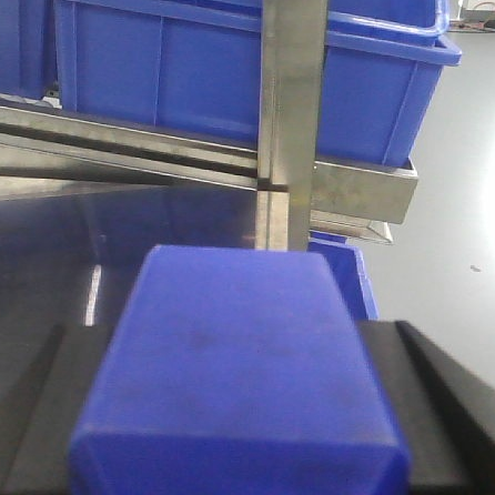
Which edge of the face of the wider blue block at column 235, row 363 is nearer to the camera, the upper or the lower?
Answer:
lower
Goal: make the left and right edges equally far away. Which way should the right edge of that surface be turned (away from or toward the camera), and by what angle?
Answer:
0°
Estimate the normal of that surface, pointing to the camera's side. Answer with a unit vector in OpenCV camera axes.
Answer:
[0.01, -0.89, -0.46]
